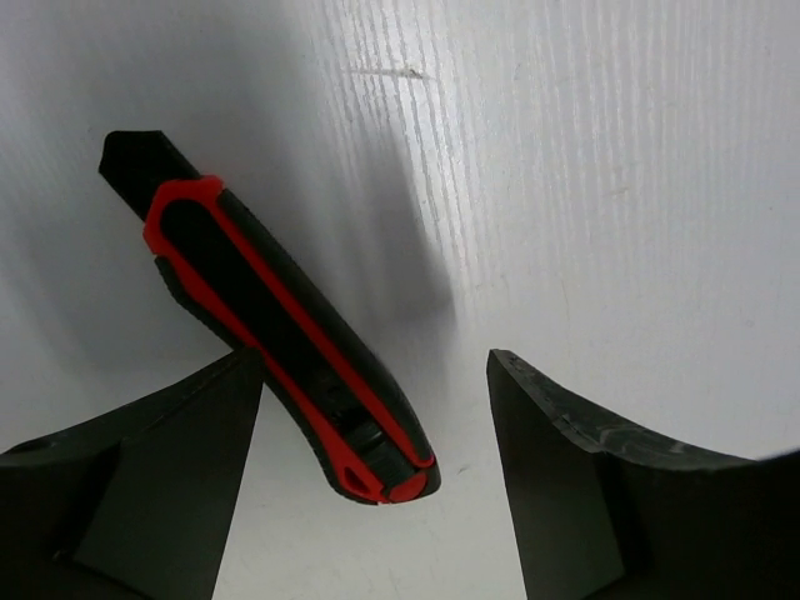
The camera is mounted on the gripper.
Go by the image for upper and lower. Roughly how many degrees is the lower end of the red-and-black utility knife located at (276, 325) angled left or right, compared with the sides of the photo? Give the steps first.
Ends: lower (422, 503); upper (117, 128)
Result: 39 deg right
